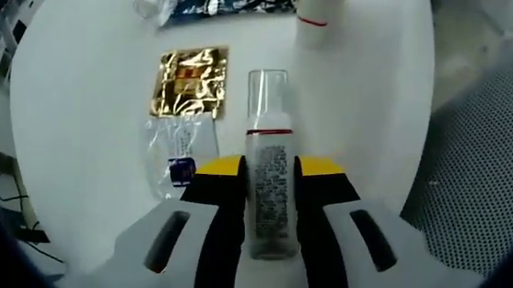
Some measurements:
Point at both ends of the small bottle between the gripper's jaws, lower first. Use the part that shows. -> (272, 259) and (267, 70)
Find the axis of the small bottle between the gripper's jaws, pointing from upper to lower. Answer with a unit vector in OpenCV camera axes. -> (0.01, 0.99, -0.12)
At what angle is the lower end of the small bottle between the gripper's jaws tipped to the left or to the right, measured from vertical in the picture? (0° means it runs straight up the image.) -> Right by 2°.
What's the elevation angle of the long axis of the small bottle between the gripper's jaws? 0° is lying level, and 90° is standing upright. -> 3°.
